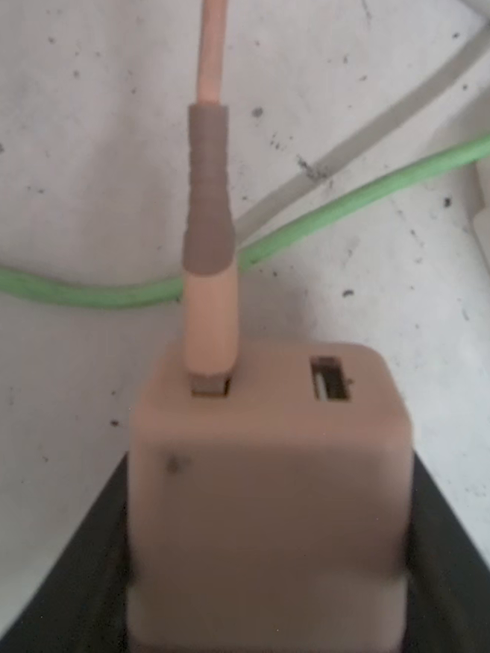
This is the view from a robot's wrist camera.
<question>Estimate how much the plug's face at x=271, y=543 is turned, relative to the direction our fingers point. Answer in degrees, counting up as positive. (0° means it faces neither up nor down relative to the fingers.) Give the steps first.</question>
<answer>Normal (right, down, forward): [-0.03, 0.32, -0.95]
Fingers: [0.02, -0.65, 0.76]
Result: 22</answer>
